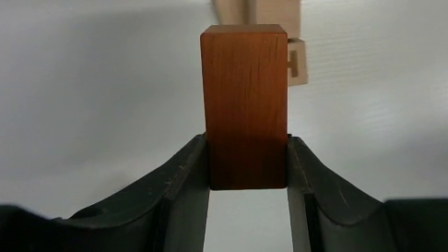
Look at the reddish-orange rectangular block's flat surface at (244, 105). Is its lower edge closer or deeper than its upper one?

Deeper

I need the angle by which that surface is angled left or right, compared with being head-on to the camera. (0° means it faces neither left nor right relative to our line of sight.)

2 deg left

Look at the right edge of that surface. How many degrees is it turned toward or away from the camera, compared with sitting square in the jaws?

1 deg away

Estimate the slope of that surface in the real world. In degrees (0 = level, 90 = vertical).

11 deg

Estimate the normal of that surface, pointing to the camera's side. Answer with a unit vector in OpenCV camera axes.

(-0.08, 0.36, -0.93)

